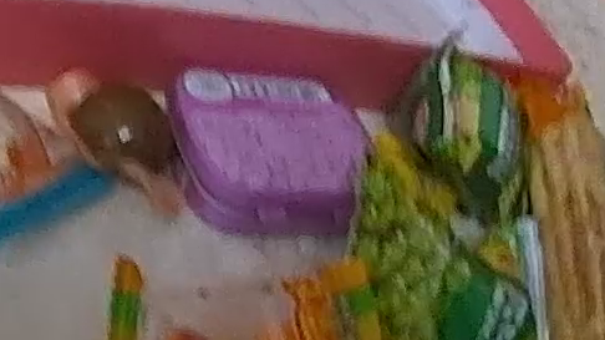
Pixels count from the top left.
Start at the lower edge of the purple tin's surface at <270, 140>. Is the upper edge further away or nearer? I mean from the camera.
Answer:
Further away
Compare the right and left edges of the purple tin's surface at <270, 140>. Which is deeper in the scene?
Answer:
Right
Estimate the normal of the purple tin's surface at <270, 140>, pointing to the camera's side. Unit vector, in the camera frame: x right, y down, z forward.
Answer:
(0.40, -0.64, -0.65)
